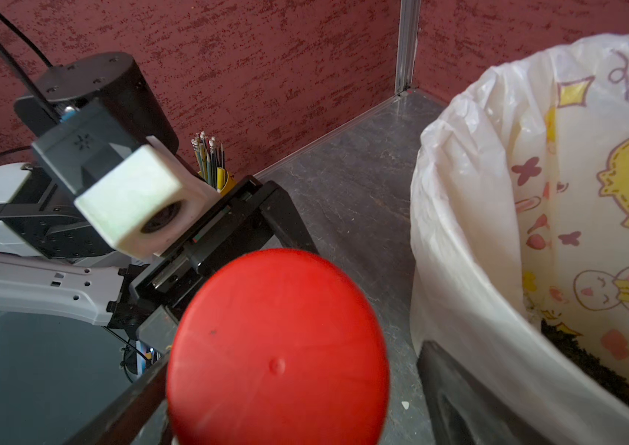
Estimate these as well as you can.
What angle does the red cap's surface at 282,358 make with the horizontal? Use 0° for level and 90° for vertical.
21°
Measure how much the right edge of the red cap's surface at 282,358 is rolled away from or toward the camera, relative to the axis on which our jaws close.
1° away
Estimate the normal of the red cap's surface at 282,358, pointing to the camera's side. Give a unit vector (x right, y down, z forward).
x=0.06, y=-0.32, z=-0.95
